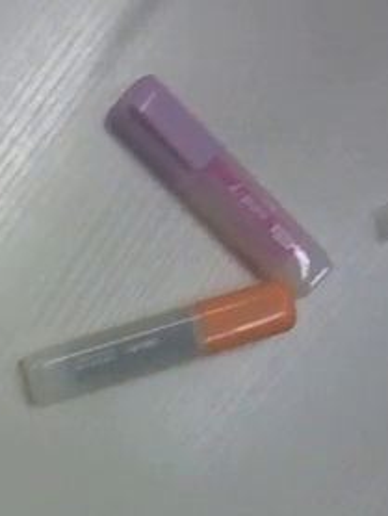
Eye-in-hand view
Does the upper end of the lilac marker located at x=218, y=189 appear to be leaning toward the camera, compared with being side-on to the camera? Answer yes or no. Yes.
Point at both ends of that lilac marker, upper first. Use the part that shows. x=124, y=93 and x=315, y=287
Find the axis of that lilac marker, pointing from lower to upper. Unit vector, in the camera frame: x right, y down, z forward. x=-0.67, y=-0.70, z=-0.25
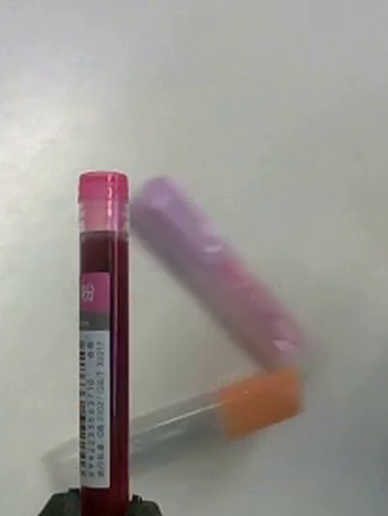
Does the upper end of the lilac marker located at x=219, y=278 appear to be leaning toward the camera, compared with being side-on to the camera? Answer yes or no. Yes.
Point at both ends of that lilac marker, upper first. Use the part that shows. x=138, y=191 and x=298, y=363
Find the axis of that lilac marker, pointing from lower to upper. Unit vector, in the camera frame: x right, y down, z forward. x=-0.67, y=-0.71, z=-0.23
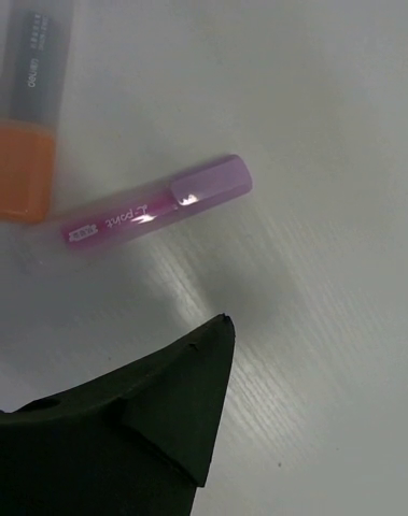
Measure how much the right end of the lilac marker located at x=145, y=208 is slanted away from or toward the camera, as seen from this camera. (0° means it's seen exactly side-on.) Away by 1°.
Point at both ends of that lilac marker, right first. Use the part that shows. x=248, y=170 and x=22, y=255
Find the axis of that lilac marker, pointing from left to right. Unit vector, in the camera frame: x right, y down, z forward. x=0.90, y=-0.42, z=0.08
